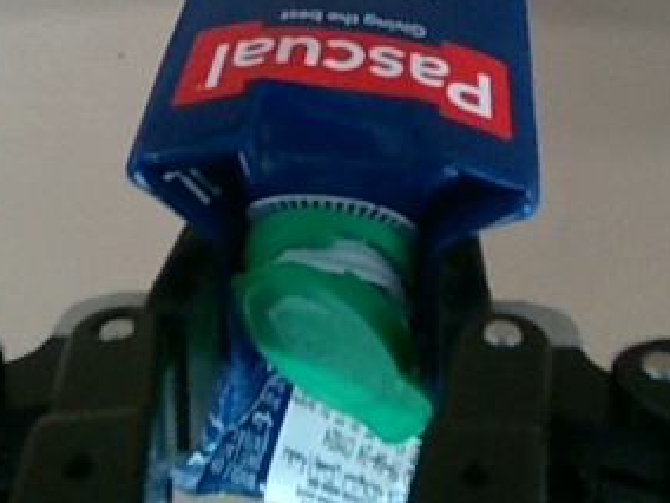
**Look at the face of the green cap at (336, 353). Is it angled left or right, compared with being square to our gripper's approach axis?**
left

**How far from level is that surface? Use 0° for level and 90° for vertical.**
17 degrees

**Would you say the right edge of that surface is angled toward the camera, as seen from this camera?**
yes

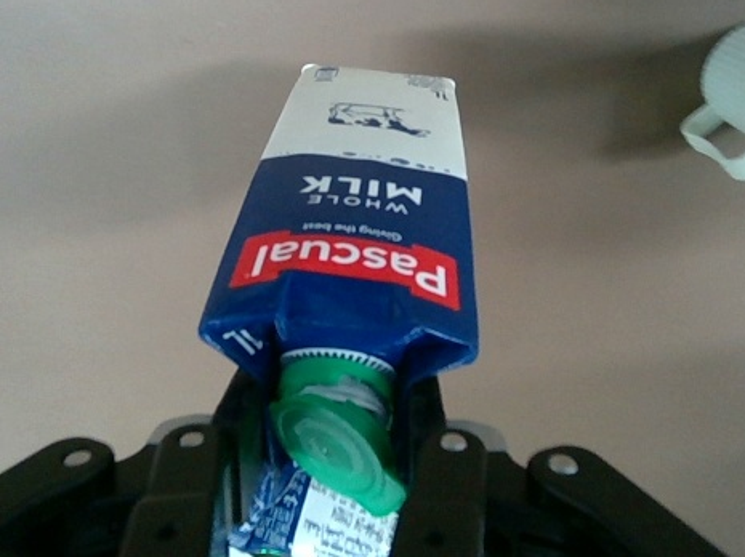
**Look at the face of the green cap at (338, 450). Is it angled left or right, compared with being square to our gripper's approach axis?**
left

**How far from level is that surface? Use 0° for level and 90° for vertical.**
23 degrees

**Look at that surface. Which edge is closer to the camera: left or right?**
the right edge

